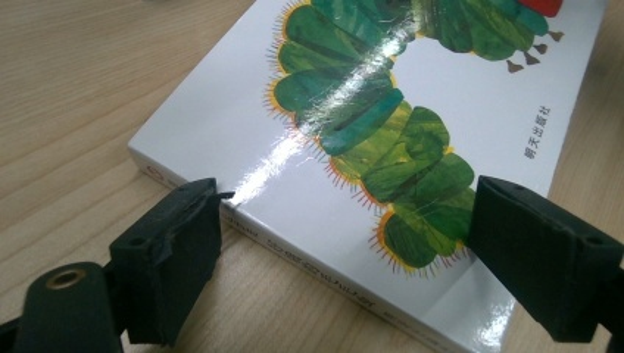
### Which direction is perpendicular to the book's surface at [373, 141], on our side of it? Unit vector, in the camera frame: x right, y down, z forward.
[0.14, -0.37, -0.92]

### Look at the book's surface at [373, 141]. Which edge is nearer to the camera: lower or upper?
The lower edge.

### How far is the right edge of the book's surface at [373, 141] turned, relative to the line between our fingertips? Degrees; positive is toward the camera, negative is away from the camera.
-8

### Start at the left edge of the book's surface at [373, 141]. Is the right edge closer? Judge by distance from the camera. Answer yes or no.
No.

